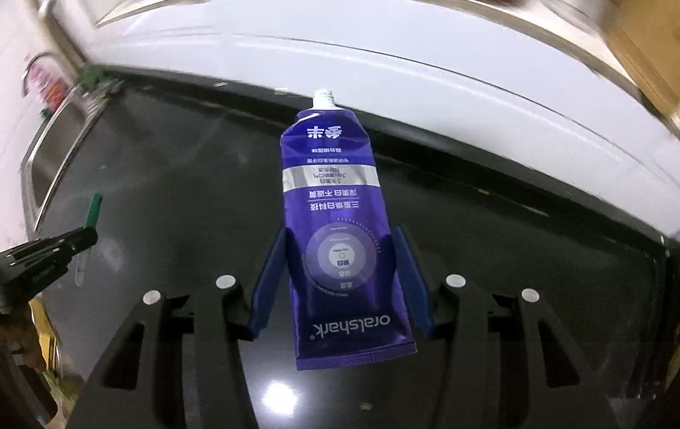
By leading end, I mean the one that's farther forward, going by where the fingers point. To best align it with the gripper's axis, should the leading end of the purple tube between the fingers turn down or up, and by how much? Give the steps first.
Ends: upper [316, 90]; lower [362, 364]
Axis, lower to upper (right, down, forward): (-0.16, -0.94, 0.29)
Fingers: (0.00, -0.42, 0.91)
Result: Turn it 48 degrees down
